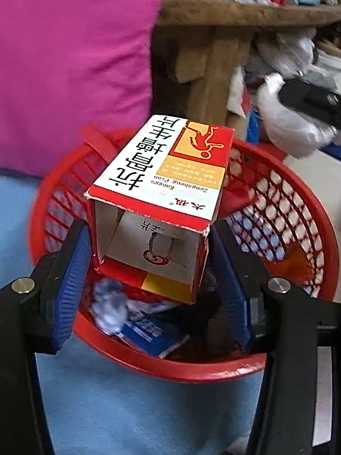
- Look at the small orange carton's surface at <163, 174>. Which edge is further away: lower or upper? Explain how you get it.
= Normal (right, down, forward): [0.11, -0.67, -0.74]
Result: upper
